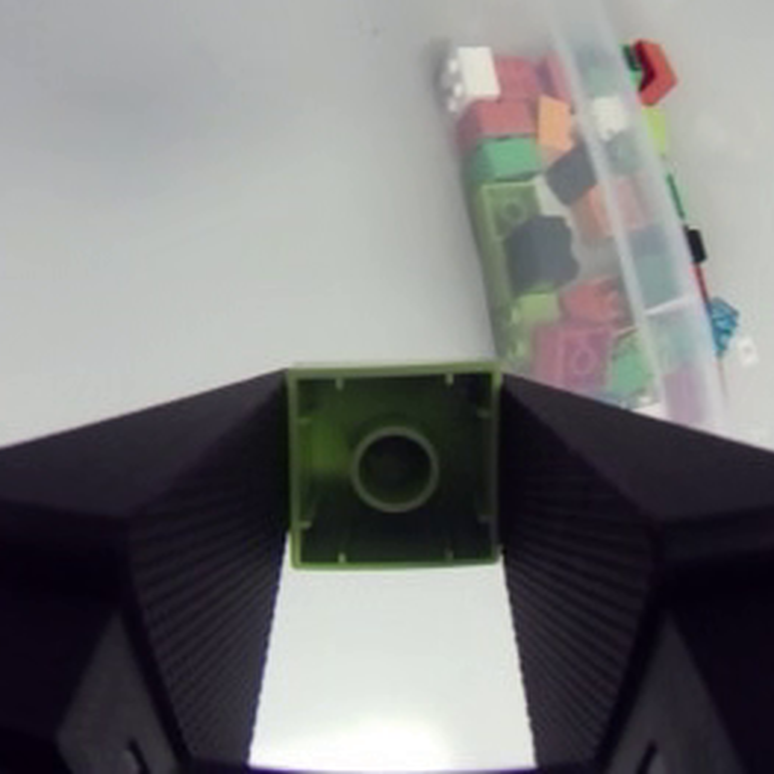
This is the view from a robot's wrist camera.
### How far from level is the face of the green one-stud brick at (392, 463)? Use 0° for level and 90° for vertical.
27 degrees

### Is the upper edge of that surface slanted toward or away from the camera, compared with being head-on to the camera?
toward

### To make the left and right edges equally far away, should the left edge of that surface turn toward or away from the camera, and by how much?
turn it 2 degrees toward the camera

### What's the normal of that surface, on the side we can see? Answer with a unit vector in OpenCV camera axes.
[-0.04, 0.23, -0.97]

